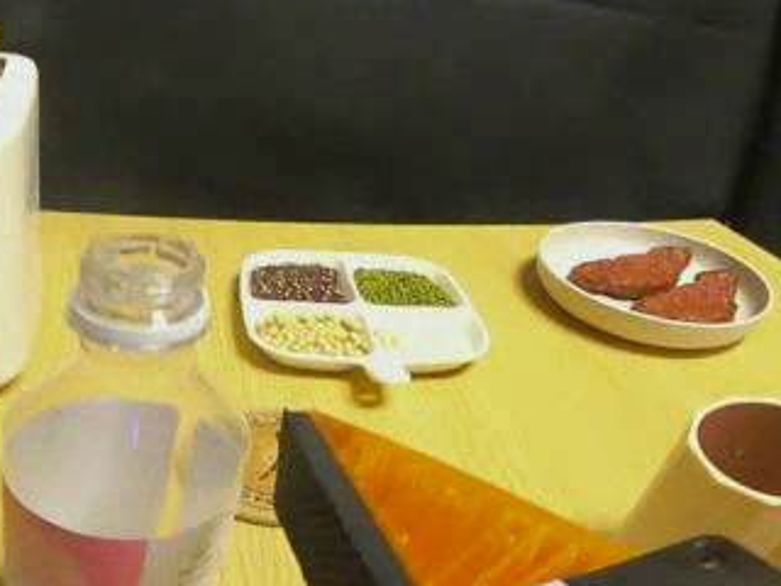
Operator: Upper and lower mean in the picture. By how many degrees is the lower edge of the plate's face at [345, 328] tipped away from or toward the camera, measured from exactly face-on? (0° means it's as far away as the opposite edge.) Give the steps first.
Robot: Normal (right, down, forward): x=0.19, y=-0.88, z=-0.44
Result: 60 degrees toward the camera
